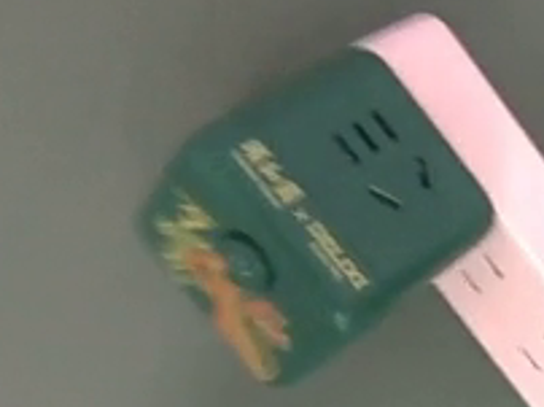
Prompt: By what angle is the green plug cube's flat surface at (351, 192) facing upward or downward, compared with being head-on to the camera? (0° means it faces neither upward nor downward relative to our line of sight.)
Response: upward by 15 degrees

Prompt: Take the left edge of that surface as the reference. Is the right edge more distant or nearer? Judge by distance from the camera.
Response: more distant

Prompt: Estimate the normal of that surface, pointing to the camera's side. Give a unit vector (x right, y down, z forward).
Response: x=0.15, y=-0.25, z=-0.96

